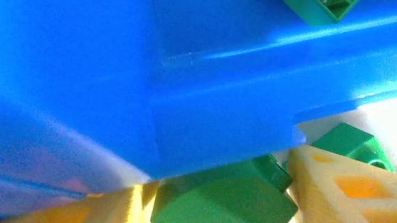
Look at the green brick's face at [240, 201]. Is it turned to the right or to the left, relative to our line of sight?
right
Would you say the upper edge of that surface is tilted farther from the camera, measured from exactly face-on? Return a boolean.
false
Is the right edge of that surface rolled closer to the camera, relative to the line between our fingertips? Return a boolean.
false
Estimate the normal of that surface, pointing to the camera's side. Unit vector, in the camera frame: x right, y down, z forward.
[0.10, 0.25, -0.96]
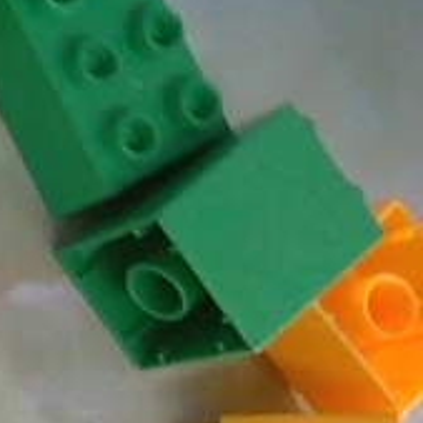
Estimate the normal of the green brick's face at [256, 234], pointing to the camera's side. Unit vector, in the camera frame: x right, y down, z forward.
[0.64, -0.23, -0.73]
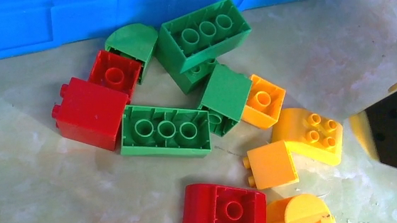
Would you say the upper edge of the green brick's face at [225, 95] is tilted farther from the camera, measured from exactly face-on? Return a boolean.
true
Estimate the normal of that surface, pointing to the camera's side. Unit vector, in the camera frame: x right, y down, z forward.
[0.31, -0.44, -0.84]
